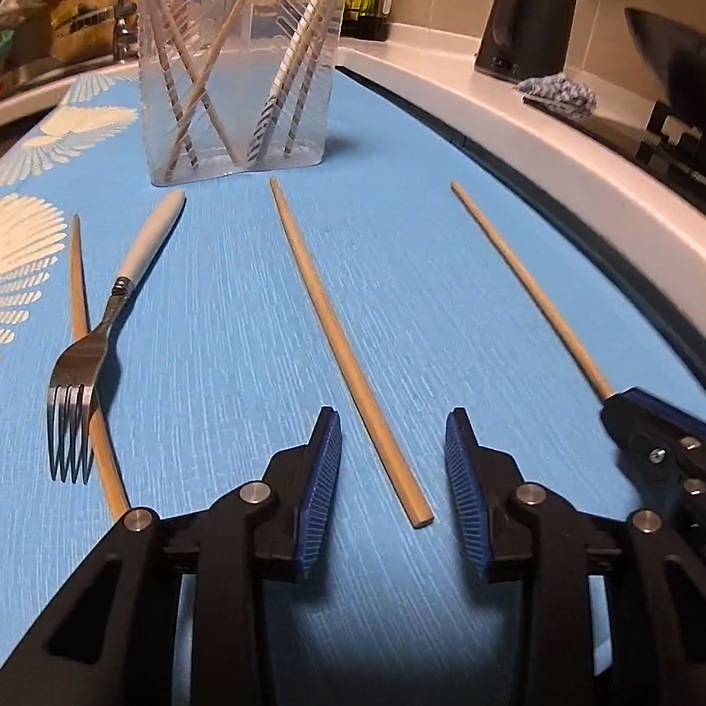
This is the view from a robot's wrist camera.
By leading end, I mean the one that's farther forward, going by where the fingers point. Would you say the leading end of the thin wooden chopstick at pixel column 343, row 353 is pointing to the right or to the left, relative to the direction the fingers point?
To the left.

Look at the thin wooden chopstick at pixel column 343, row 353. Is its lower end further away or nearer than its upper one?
Nearer.

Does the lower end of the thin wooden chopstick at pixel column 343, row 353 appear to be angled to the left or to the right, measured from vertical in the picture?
To the right.

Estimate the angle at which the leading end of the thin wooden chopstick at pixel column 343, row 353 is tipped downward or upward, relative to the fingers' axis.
Upward by 31 degrees.

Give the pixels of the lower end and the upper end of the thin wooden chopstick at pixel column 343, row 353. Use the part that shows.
column 425, row 525 and column 271, row 178

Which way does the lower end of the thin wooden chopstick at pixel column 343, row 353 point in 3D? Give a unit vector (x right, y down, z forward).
(0.33, 0.72, -0.61)

